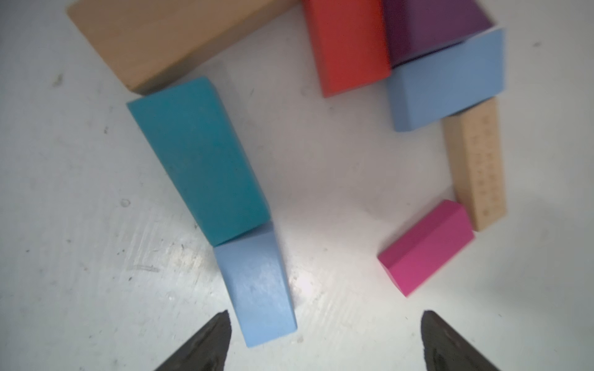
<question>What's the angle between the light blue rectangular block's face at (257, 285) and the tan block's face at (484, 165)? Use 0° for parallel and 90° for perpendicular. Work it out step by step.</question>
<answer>Normal (right, down, forward): x=0.20, y=0.23, z=-0.95
Other normal: x=0.20, y=0.22, z=-0.96
Result: 1°.</answer>
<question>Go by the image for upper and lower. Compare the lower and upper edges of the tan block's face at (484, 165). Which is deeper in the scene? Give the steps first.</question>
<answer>Normal (right, down, forward): x=0.20, y=0.22, z=-0.96
Result: Lower.</answer>
